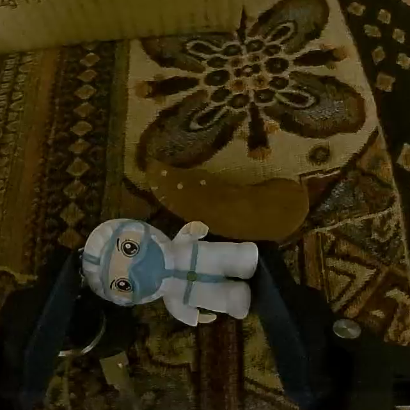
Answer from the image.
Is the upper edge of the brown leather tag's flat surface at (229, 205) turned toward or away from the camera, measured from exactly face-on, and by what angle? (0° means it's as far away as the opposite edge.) 22° away.
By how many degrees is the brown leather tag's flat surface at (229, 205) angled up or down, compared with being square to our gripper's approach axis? 45° up.
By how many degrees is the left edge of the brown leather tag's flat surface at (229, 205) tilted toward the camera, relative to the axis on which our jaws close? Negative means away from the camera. -7
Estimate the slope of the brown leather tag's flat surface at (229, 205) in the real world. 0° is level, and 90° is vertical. 3°.
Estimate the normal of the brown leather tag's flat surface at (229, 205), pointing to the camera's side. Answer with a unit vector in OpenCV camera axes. x=-0.02, y=-0.38, z=-0.93
